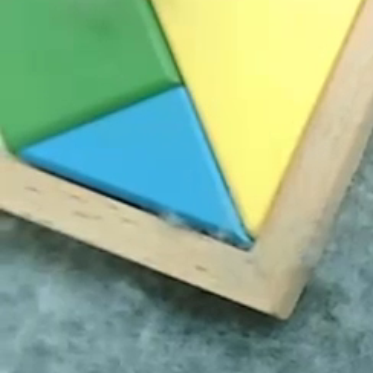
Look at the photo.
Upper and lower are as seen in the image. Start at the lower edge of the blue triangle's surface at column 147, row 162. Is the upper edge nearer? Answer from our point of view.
No
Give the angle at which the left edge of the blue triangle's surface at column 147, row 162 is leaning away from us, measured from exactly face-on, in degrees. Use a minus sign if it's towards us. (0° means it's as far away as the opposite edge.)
24
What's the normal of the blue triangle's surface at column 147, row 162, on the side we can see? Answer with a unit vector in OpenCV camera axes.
x=-0.36, y=-0.27, z=-0.89
